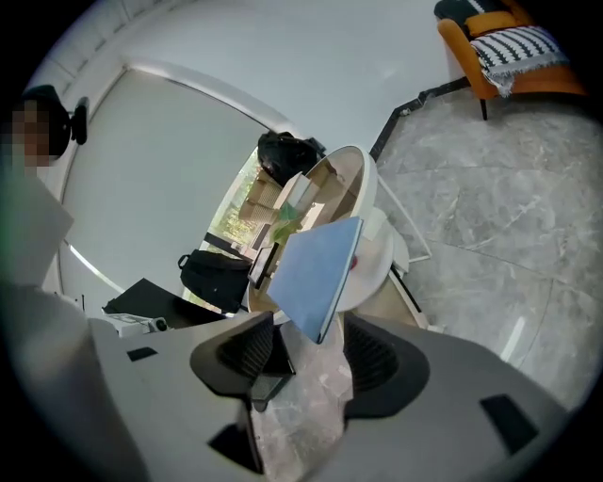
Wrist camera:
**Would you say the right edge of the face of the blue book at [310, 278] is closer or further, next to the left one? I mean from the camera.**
Closer.

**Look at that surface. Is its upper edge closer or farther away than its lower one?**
Farther away.

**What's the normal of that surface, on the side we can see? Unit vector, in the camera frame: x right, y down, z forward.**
[-0.81, -0.46, -0.37]

